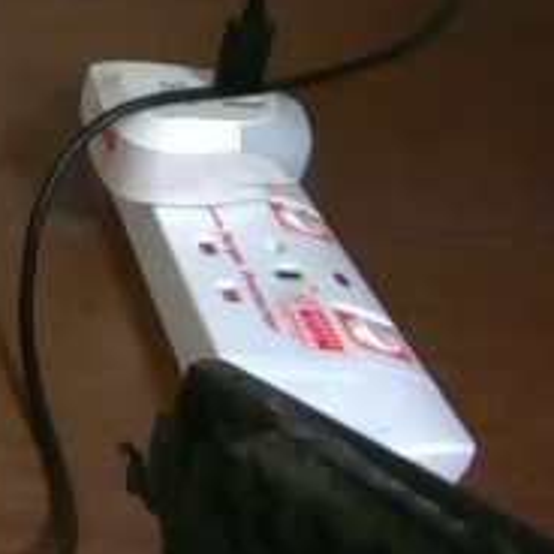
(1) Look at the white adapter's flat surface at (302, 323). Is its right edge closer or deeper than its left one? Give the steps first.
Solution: Normal (right, down, forward): x=0.33, y=-0.74, z=-0.59
Result: deeper
